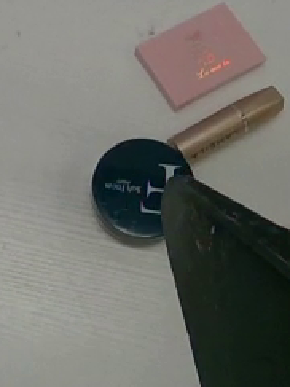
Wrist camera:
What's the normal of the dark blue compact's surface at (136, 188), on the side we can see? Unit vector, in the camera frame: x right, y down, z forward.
[0.13, -0.22, -0.97]

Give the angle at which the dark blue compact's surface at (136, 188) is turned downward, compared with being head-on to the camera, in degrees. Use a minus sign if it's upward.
-13

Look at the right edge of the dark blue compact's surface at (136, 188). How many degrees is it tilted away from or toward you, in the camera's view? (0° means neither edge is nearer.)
away by 7 deg

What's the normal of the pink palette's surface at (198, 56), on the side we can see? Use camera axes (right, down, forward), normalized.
[0.14, -0.23, -0.96]

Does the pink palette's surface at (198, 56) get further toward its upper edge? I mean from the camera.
yes

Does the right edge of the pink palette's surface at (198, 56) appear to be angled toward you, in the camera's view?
no

